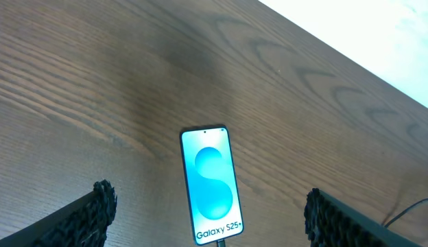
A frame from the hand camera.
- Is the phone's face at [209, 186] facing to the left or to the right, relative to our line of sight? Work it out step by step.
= Normal (right, down, forward): [0.34, -0.20, -0.92]
Result: To the right.
